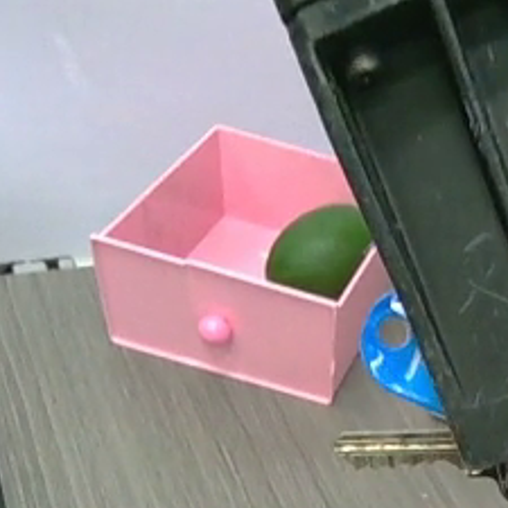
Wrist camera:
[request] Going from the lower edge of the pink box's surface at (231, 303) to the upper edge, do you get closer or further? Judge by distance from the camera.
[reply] closer
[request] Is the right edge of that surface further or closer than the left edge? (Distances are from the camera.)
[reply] closer
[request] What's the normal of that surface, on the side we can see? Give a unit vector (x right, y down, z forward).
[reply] x=-0.40, y=0.50, z=-0.76
